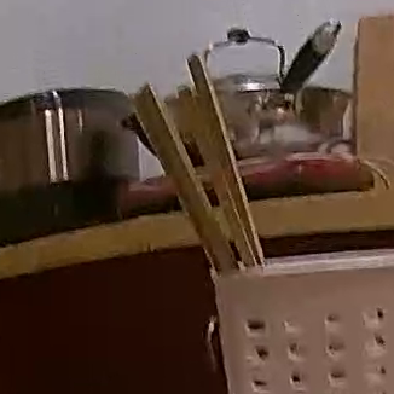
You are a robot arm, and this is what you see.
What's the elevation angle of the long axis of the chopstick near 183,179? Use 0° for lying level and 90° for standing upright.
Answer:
66 degrees
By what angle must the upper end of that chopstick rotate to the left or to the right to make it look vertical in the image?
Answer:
Turn it 26 degrees right
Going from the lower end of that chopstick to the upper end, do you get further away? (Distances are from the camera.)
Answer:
No
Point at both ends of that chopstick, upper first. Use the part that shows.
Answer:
139,88 and 229,272
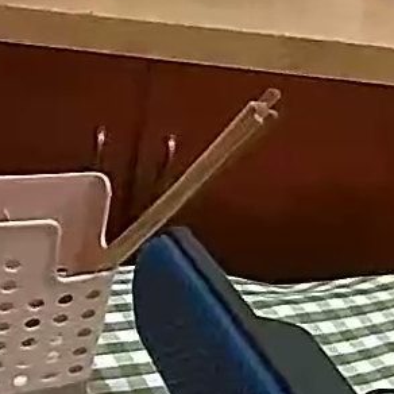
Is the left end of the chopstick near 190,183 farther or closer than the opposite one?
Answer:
Farther
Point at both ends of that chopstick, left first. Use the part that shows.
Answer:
96,269 and 280,92
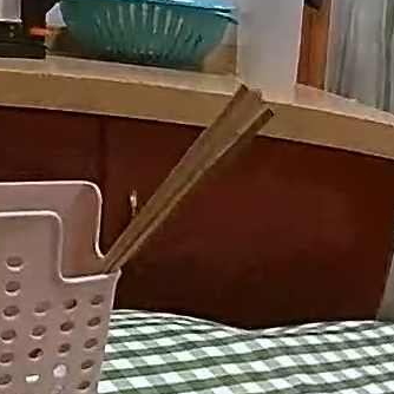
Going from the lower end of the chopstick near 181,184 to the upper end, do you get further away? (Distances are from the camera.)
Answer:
No
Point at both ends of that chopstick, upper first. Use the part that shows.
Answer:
259,94 and 100,272
